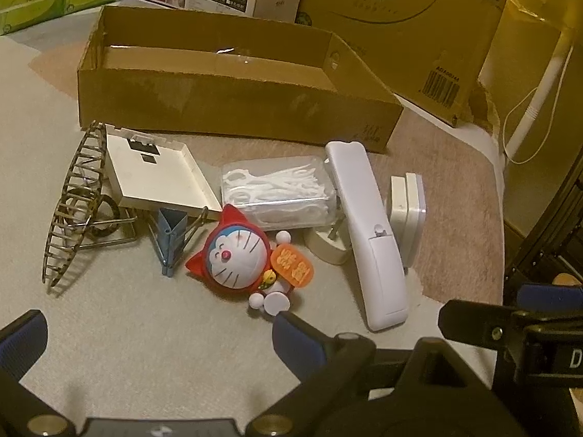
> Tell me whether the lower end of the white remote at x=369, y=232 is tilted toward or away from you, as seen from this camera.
Toward me.
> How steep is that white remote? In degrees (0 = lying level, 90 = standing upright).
20 degrees.
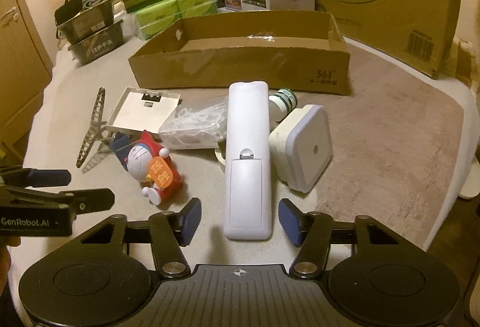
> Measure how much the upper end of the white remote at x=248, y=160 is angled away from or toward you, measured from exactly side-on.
Away from me by 21 degrees.
